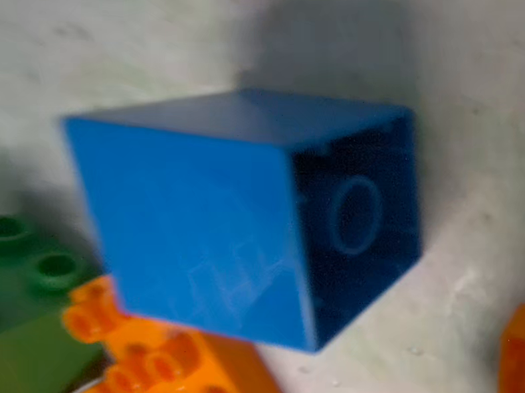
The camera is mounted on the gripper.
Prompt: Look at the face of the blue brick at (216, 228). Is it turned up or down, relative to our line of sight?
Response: Down

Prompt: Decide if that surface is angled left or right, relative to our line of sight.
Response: Left

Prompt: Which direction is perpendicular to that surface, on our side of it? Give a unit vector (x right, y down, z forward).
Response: x=-0.70, y=0.32, z=-0.63

